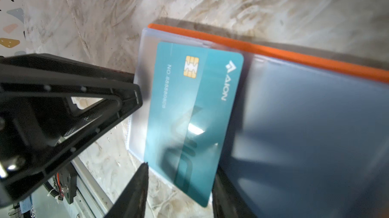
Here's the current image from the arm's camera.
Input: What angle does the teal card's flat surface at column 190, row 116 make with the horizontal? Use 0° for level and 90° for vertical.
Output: 2 degrees.
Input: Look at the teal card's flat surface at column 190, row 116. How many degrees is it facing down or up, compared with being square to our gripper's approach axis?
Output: 20 degrees up.
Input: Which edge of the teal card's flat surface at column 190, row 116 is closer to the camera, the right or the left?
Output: The right edge.
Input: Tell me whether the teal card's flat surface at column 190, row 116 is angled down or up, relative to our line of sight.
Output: Down.
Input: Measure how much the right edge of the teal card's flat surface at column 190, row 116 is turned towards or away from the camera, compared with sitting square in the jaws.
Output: 34 degrees towards the camera.
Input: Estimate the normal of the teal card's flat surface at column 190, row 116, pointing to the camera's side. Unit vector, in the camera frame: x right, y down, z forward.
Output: x=-0.47, y=0.21, z=-0.86
